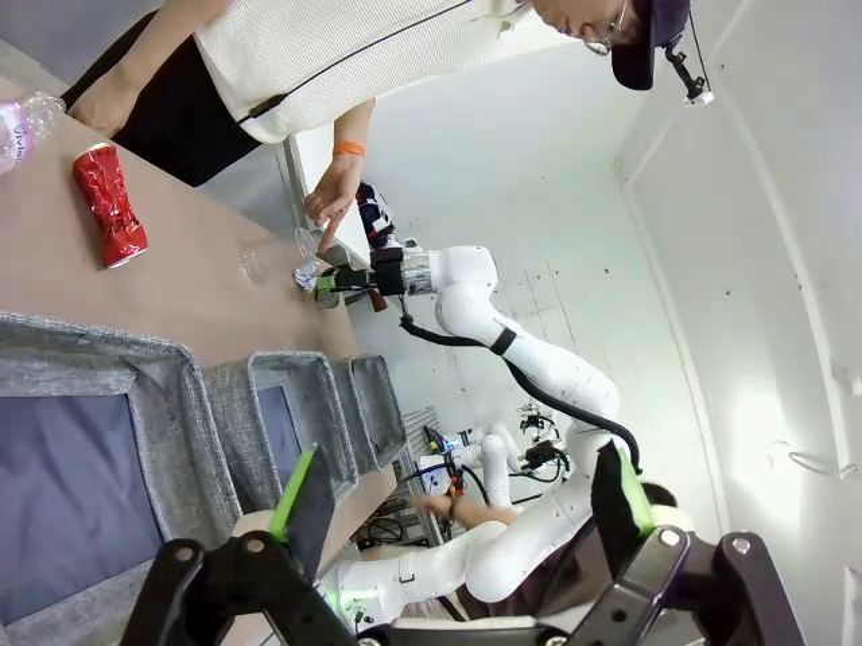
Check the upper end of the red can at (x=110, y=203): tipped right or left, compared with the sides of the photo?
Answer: Left.
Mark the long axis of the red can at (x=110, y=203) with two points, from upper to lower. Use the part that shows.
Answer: (x=91, y=147) and (x=131, y=259)
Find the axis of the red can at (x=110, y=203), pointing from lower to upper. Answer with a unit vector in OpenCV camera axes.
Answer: x=-0.37, y=-0.90, z=-0.25
